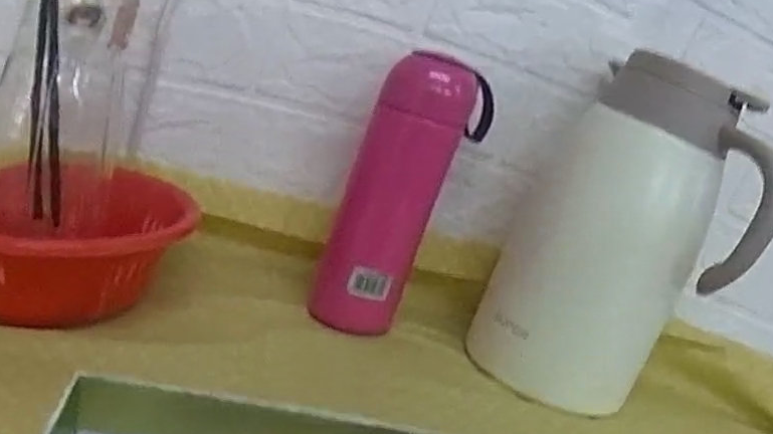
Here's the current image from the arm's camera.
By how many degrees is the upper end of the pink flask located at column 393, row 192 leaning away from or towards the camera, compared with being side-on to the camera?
towards by 7 degrees
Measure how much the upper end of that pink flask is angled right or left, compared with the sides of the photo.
right by 22 degrees
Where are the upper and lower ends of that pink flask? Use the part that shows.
column 452, row 57 and column 342, row 332
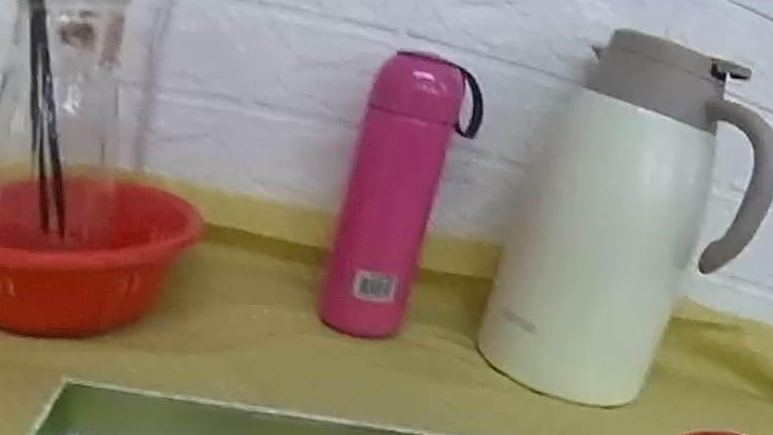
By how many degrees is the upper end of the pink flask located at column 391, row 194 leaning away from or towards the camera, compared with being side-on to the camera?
towards by 8 degrees
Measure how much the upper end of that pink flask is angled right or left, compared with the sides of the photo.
right by 16 degrees
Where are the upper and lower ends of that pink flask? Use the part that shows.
column 434, row 56 and column 354, row 335
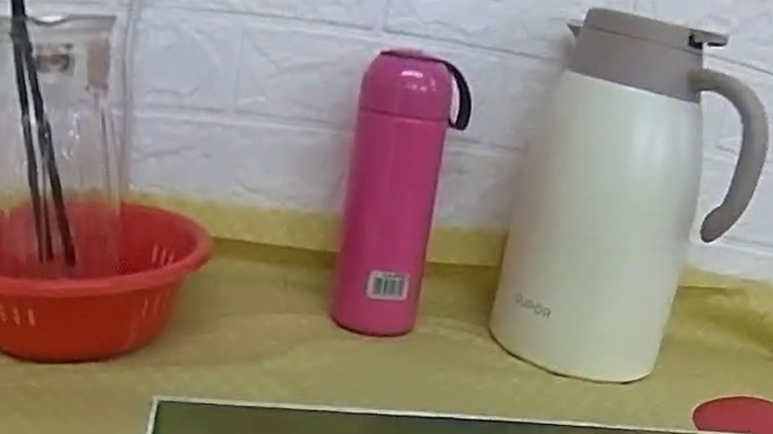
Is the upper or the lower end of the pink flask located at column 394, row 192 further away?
lower
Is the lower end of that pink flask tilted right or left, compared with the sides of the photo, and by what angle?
left by 10 degrees
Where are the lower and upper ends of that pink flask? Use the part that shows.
column 371, row 334 and column 418, row 51
